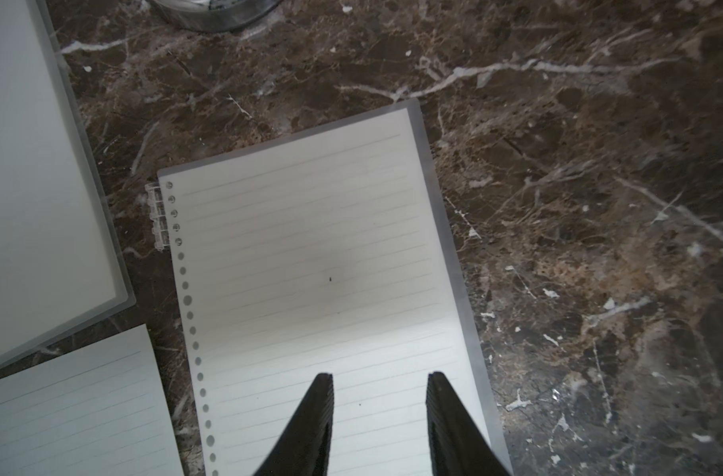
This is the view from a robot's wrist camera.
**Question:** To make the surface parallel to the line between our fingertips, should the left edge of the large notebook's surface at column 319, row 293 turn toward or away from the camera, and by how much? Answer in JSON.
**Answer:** {"turn": "toward", "degrees": 4}

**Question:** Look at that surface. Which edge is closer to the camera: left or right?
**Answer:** right

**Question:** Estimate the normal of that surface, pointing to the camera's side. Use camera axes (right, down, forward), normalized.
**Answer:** [-0.13, -0.08, -0.99]

